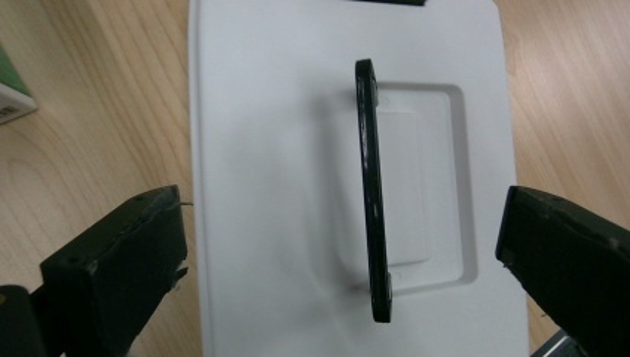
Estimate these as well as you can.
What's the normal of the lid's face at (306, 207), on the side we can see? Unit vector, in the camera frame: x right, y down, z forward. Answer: [0.25, -0.05, -0.97]
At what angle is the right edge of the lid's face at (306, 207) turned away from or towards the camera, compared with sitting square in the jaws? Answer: Away by 14°
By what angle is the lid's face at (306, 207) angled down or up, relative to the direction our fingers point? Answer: Up by 21°
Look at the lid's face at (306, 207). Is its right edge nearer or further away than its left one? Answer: Further away
